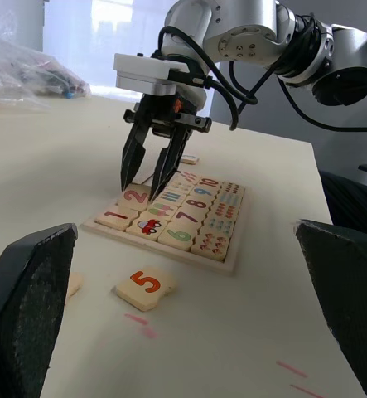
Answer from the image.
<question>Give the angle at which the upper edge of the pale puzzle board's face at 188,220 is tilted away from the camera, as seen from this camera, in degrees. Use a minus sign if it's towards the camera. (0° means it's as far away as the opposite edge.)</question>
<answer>62</answer>
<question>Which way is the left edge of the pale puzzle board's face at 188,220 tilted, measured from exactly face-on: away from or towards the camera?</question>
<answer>Towards the camera.</answer>
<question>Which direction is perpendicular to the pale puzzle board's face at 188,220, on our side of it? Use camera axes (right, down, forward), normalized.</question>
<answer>(0.19, -0.89, -0.41)</answer>
